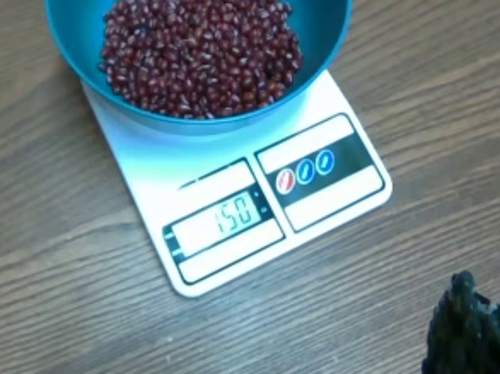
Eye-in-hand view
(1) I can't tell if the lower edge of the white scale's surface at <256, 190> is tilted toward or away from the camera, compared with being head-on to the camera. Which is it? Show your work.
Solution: Normal (right, down, forward): x=0.16, y=-0.17, z=-0.97
Result: Toward the camera
